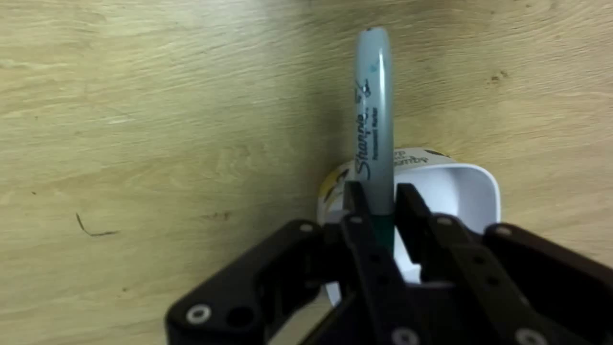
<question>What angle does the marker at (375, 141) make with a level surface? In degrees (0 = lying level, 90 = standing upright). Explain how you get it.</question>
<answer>Ends: upper (368, 28); lower (381, 249)
Axis, lower to upper (right, down, forward): [-0.06, -1.00, -0.01]
Up: [0.19, 0.39, -0.90]
Result: 23 deg</answer>
